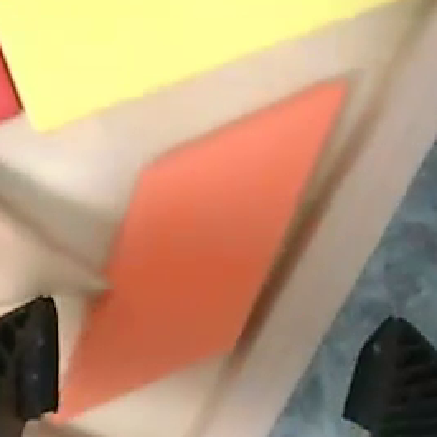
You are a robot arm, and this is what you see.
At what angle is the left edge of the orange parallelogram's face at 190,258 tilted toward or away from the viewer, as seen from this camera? 6 degrees toward
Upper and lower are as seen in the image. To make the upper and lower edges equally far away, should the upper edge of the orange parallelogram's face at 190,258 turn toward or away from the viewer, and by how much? turn it 19 degrees away from the viewer
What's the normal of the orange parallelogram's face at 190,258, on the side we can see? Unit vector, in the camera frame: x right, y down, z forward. (0.14, 0.27, -0.95)
